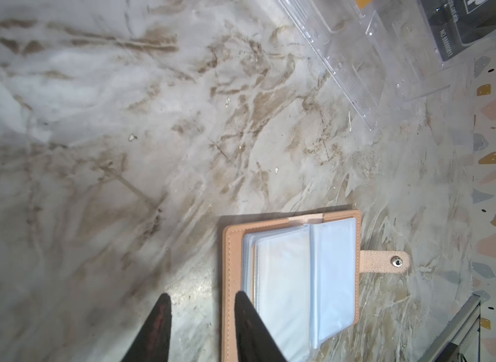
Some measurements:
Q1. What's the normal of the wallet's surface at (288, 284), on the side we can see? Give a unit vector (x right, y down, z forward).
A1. x=0.67, y=-0.02, z=-0.74

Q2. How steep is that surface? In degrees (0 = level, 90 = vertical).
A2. 2 degrees.

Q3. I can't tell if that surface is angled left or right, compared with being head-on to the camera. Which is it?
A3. Right.

